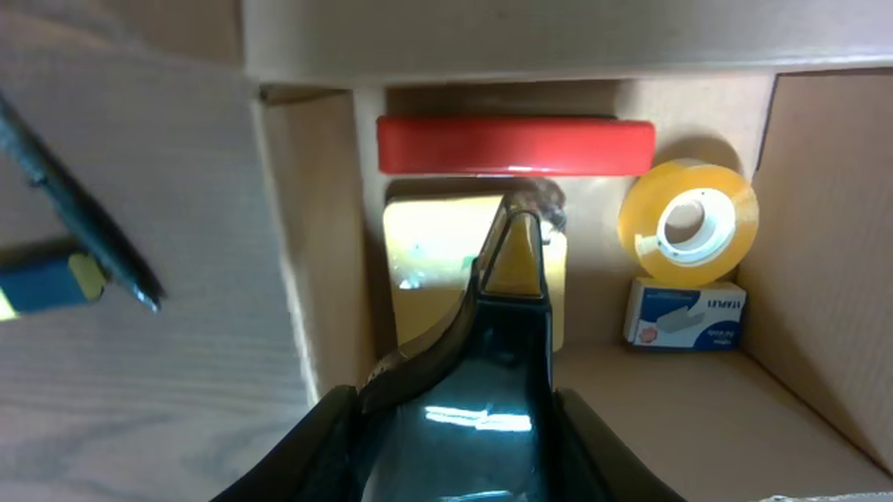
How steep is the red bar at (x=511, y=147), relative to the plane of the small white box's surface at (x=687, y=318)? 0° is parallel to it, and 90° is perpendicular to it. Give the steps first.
Ends: right (x=654, y=148); left (x=378, y=148)
Axis, left to right (right, down, forward): x=1.00, y=0.01, z=-0.08
Other normal: x=0.03, y=0.28, z=-0.96
Result: 6°
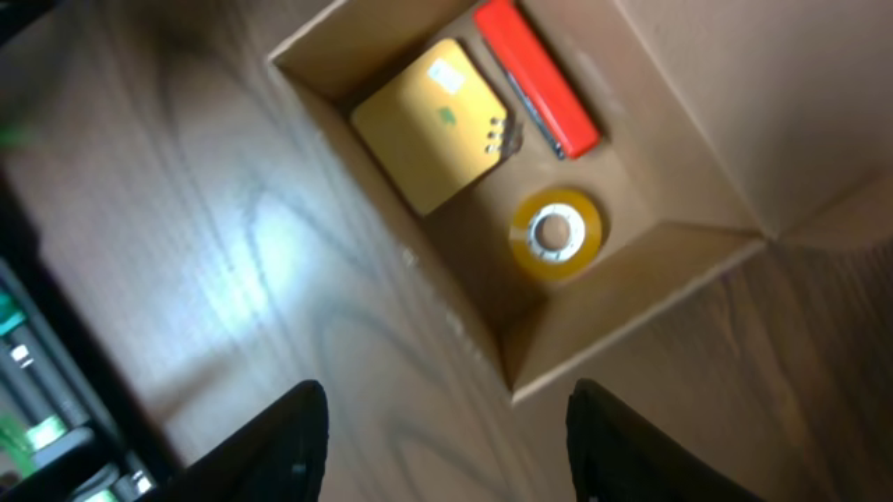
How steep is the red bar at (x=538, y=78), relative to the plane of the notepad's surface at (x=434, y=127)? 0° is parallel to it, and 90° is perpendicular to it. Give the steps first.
Ends: upper (x=484, y=3); lower (x=589, y=150)
Axis, lower to upper (right, down, forward): x=-0.56, y=-0.83, z=0.04
Other normal: x=-0.08, y=0.11, z=-0.99
Result: 5°
